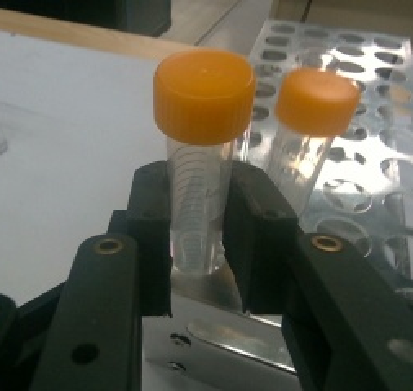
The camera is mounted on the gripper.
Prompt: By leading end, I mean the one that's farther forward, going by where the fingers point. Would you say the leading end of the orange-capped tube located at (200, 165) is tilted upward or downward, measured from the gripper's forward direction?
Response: down

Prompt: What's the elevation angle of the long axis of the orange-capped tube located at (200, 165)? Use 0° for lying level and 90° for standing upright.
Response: 84°

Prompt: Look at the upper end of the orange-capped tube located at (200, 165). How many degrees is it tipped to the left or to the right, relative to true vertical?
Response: left by 2°

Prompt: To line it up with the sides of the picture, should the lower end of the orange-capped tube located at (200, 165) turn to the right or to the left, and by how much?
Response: turn it right by 4°

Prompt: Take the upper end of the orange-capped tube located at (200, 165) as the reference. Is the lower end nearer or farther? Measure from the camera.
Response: farther

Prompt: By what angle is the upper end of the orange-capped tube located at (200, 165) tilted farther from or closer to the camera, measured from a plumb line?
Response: closer by 5°

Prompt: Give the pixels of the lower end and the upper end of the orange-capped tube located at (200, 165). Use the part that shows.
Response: (193, 274) and (208, 49)

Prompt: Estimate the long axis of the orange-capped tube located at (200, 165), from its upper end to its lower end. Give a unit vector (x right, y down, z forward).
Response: (-0.06, 0.62, 0.78)

